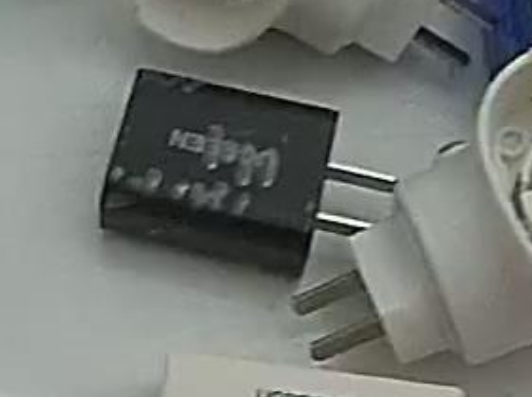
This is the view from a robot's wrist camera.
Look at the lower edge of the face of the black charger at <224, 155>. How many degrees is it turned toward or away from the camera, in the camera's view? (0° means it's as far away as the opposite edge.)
27° toward
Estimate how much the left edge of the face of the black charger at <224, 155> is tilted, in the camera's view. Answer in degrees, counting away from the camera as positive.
-4
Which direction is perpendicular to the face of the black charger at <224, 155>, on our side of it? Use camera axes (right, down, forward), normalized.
x=0.09, y=-0.43, z=-0.90
